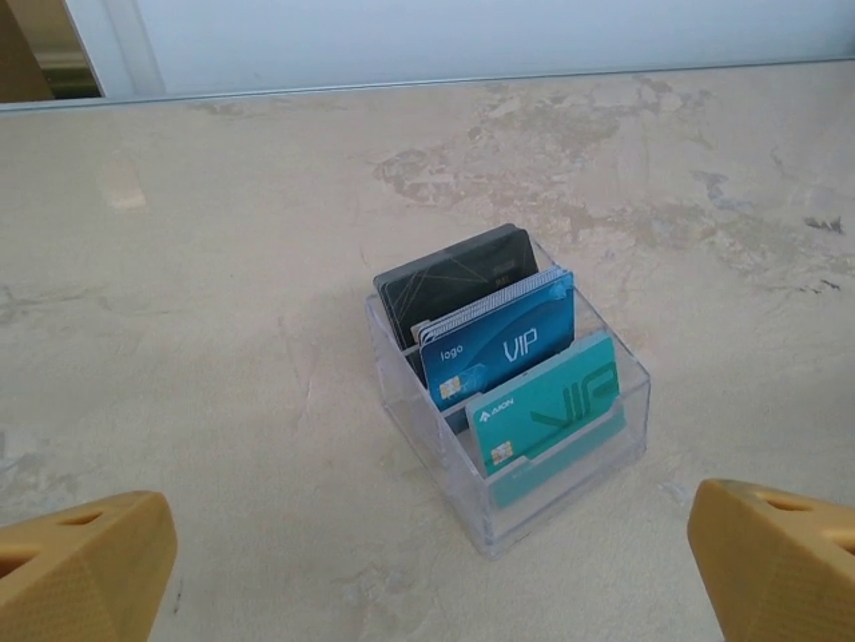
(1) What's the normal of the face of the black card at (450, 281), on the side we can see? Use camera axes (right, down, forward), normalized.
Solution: (0.43, 0.07, -0.90)
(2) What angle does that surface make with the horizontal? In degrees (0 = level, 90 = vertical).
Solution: 49°
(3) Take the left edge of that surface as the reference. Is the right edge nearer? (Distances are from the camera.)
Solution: no
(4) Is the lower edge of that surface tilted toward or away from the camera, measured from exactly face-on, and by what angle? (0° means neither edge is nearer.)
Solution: 0°
